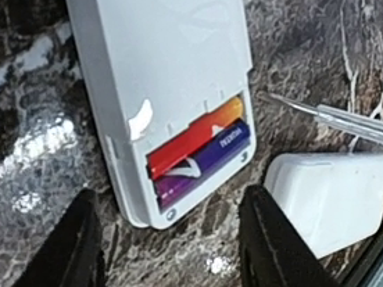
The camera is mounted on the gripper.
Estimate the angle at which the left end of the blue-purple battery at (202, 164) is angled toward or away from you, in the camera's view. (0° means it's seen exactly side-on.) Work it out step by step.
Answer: Ends: left (155, 201); right (247, 126)
Axis, right to left (right, down, forward): [-0.65, 0.49, -0.58]
Result: 36° toward me.
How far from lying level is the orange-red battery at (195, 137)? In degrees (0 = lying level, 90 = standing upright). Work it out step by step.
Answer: Ends: right (243, 102); left (146, 170)
Axis, left to right (right, down, forward): [0.65, -0.47, 0.60]
Up: [0.73, 0.22, -0.64]
Result: 1°.
